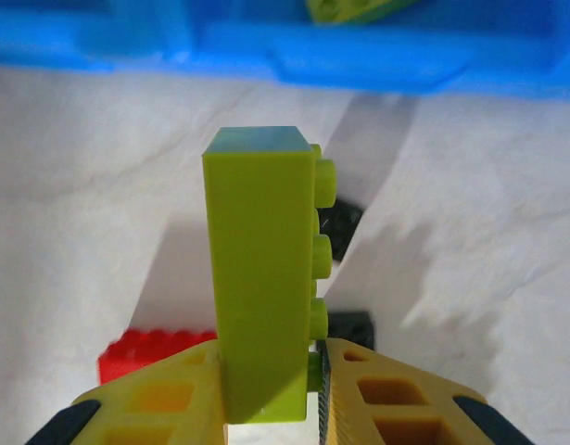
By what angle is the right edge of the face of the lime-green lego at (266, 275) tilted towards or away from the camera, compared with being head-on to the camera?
Away by 2 degrees
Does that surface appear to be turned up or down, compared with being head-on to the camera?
Down
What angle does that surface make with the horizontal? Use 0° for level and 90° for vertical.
15 degrees
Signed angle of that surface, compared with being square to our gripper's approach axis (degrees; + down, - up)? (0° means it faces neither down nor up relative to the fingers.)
-6
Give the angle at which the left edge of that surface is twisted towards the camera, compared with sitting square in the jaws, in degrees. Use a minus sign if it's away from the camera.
2
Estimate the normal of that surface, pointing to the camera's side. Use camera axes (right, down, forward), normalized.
[0.07, 0.34, -0.94]
